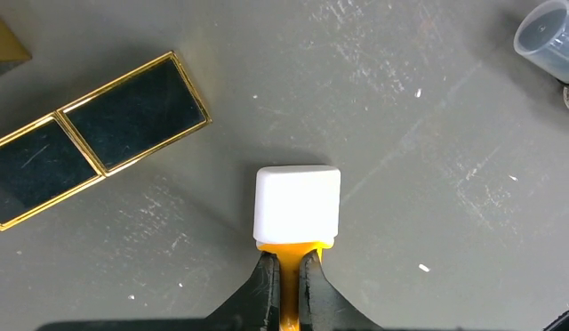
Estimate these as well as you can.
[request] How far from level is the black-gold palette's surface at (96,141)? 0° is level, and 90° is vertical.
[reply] 1 degree
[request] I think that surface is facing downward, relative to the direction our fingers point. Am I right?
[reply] nope
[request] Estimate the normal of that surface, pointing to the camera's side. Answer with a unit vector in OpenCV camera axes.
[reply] (0.21, 0.30, -0.93)
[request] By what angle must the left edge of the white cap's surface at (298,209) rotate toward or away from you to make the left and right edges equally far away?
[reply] turn it 11 degrees away from me
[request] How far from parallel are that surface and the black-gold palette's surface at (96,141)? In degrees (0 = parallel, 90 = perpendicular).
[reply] 22 degrees
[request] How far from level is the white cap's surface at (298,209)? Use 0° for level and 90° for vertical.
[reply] 23 degrees
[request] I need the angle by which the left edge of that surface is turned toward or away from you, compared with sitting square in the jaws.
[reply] 11 degrees toward me
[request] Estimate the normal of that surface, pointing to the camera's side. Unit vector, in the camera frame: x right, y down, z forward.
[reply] (0.15, -0.08, -0.99)
